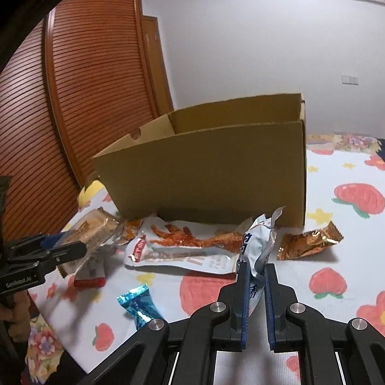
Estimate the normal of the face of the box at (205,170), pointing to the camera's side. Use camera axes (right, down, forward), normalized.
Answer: (-0.42, 0.60, -0.68)
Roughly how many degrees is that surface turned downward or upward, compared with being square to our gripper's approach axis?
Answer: 29° down.
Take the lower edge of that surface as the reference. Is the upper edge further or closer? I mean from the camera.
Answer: Closer.
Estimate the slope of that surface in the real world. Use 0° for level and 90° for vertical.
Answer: 88°.
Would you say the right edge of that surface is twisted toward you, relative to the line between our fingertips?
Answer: Yes.
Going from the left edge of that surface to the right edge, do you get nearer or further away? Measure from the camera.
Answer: Nearer.
